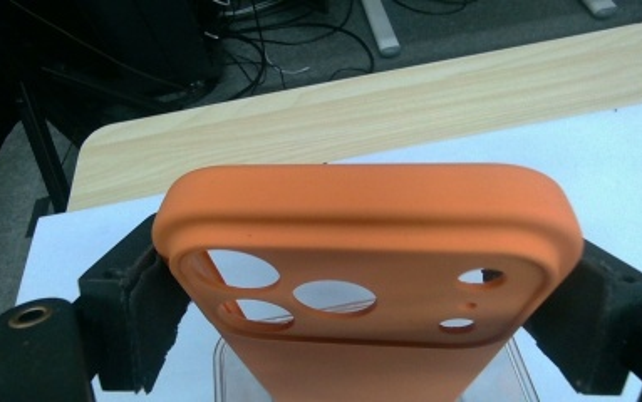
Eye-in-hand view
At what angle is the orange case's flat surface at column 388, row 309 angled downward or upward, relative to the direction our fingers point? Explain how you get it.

Normal (right, down, forward): (-0.06, 0.72, -0.69)
Fingers: (-0.02, -0.30, 0.95)
Result: 29 degrees downward

